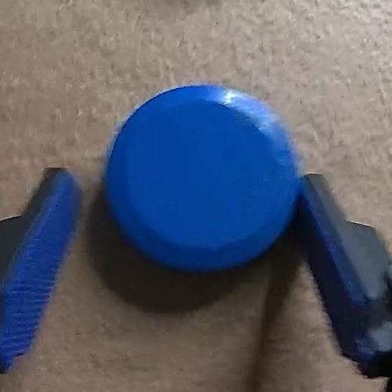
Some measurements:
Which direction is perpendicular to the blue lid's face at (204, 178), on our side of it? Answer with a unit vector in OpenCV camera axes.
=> (0.03, -0.11, -0.99)
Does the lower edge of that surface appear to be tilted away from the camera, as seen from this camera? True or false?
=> false
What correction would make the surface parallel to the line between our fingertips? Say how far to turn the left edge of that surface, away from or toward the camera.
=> turn it 1 deg toward the camera
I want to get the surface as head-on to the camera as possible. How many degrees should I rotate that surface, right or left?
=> turn it 3 deg left
